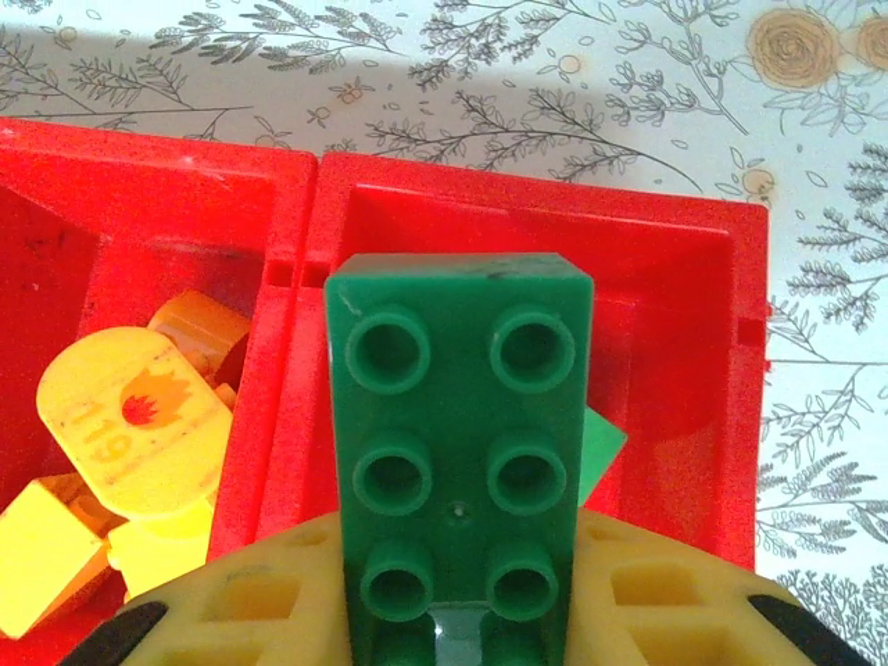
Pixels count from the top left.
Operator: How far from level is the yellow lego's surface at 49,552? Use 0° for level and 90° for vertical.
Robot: 2 degrees
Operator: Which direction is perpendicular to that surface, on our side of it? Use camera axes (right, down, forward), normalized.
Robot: (0.00, -0.16, -0.99)
